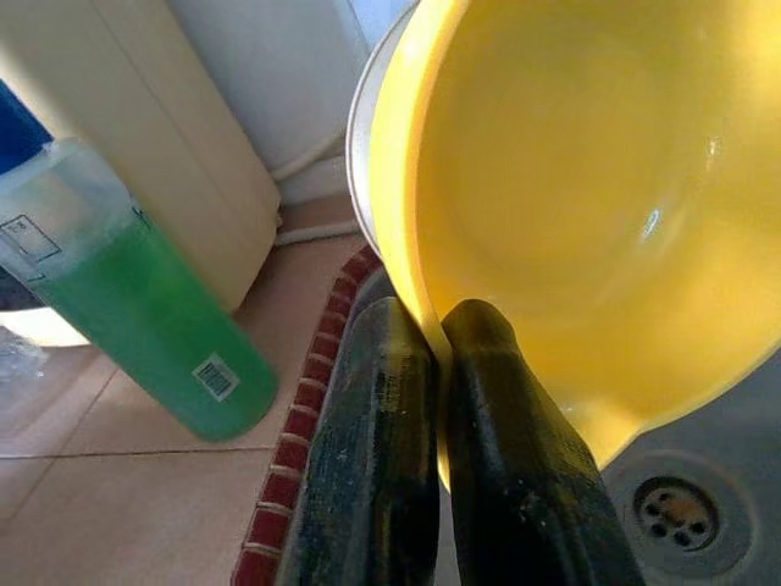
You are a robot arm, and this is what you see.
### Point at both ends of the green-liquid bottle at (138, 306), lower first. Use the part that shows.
(251, 428) and (1, 159)

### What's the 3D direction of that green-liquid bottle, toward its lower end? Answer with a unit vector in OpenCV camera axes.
x=0.38, y=0.74, z=0.56

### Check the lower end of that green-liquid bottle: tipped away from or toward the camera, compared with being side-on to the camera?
away

